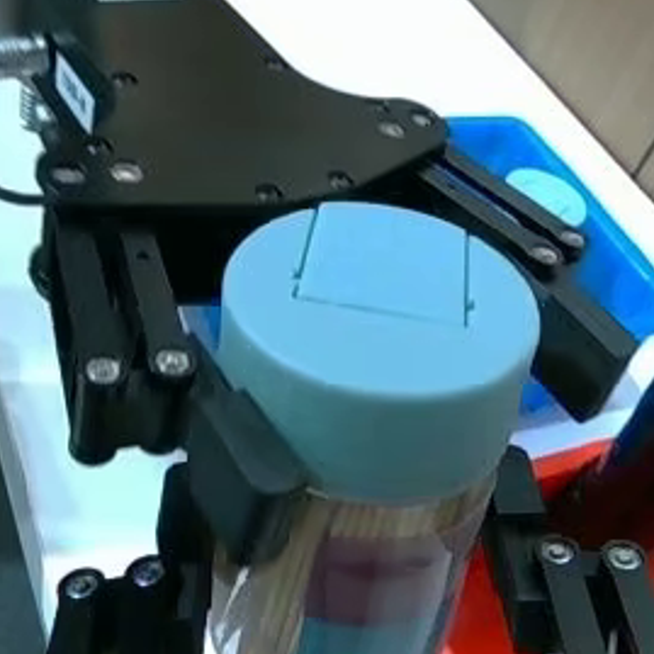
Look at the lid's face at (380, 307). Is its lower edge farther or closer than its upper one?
Closer

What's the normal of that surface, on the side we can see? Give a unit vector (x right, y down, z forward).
(0.06, -0.72, -0.69)

